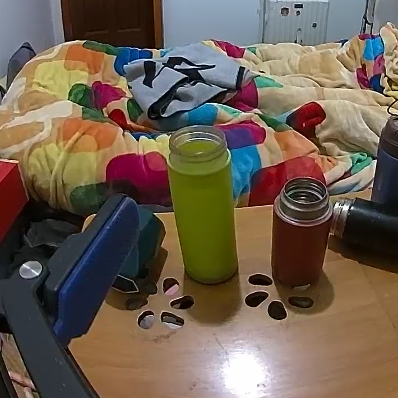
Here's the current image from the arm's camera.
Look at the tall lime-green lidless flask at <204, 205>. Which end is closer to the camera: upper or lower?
the upper end
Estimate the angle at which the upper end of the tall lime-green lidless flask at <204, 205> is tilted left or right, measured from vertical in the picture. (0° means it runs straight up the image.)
5 deg left
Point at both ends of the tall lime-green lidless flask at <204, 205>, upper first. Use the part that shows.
<198, 126> and <212, 283>
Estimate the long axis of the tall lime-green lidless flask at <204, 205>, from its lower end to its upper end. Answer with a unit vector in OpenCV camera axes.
(-0.07, -0.80, -0.59)
